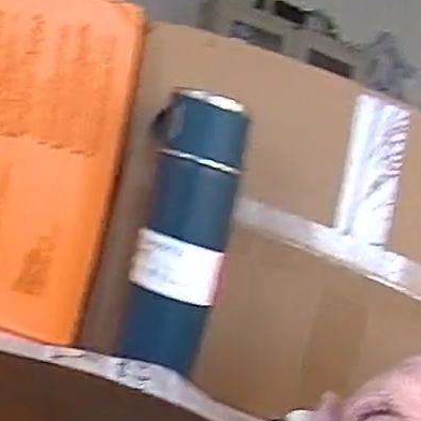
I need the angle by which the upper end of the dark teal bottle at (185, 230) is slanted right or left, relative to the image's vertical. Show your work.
Ends: upper (211, 93); lower (150, 365)
Result: 13° right
